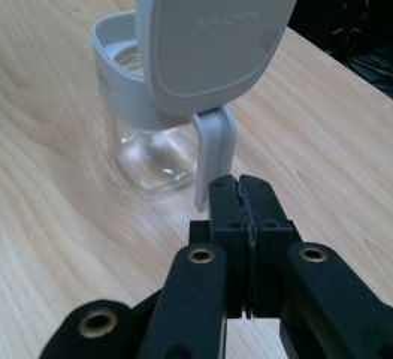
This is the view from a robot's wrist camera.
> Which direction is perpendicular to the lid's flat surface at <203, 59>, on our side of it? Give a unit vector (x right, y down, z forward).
x=0.52, y=0.70, z=-0.49
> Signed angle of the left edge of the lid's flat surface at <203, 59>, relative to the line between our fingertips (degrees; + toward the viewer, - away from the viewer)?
32
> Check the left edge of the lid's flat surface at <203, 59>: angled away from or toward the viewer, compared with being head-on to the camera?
Toward the viewer.
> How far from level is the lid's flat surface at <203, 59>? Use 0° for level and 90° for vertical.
90 deg.
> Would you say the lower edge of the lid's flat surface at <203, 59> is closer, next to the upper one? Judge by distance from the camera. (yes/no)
No.
